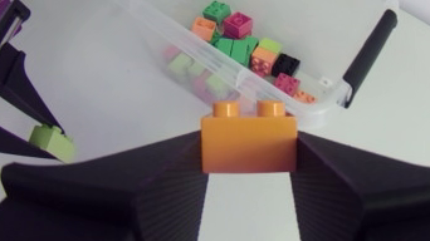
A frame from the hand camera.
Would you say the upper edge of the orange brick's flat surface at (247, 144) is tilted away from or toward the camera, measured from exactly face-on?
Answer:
Toward the camera.
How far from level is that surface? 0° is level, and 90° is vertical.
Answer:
35°.
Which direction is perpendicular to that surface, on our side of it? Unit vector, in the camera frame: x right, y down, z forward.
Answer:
(-0.14, 0.14, -0.98)
